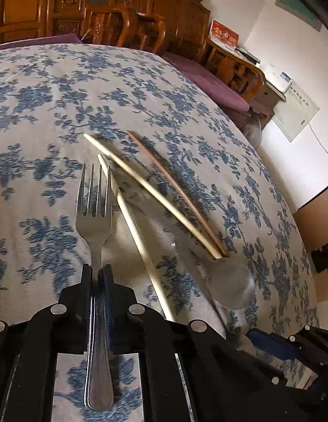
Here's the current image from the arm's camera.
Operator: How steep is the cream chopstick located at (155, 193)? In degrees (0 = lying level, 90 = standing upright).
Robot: 0°.
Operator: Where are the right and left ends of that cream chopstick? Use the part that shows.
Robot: (220, 258) and (83, 134)
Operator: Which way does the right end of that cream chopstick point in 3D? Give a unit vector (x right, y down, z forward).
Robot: [0.73, 0.68, 0.00]
